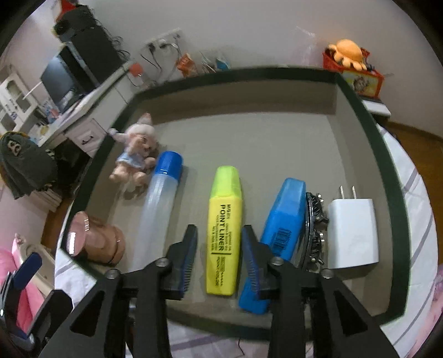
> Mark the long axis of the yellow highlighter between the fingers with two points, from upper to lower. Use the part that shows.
column 228, row 165 and column 219, row 295
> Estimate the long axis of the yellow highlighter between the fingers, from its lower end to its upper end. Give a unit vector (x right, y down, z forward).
x=0.07, y=-0.91, z=0.40
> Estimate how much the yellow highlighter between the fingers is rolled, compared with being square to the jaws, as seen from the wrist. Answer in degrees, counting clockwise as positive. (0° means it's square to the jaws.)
5
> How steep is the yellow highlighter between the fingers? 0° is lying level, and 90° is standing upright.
6°
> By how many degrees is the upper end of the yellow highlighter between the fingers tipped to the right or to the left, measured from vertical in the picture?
4° right
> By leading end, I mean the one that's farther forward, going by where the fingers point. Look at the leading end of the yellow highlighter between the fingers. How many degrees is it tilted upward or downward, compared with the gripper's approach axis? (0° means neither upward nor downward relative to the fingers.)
55° up
